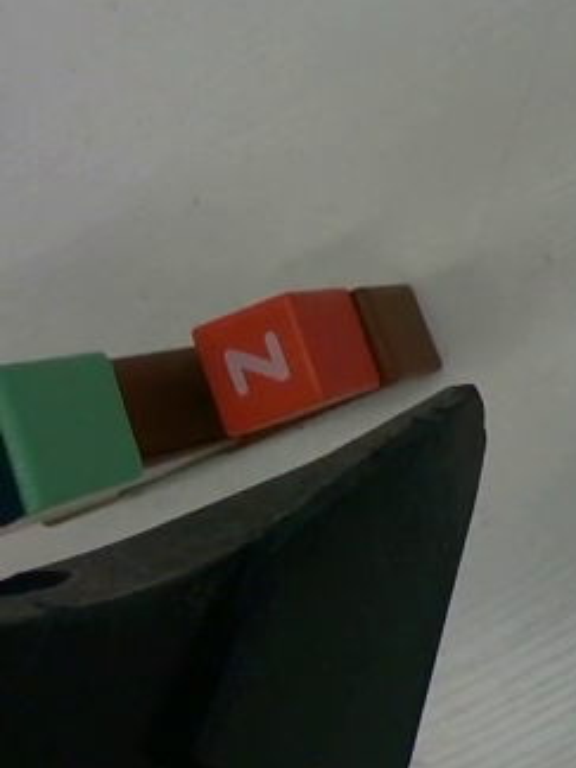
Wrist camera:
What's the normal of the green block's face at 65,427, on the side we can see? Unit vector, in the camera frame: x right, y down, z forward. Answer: x=0.74, y=-0.24, z=-0.63
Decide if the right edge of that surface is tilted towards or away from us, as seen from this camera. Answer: Away from us.
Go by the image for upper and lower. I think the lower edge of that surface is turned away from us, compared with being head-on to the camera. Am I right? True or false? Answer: False.
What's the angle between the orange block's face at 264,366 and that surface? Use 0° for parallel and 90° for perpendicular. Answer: 82°.
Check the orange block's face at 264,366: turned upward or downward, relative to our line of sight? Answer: Downward.
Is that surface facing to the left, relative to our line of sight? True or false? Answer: True.
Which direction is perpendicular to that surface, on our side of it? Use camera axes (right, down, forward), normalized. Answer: x=-0.50, y=0.15, z=-0.85
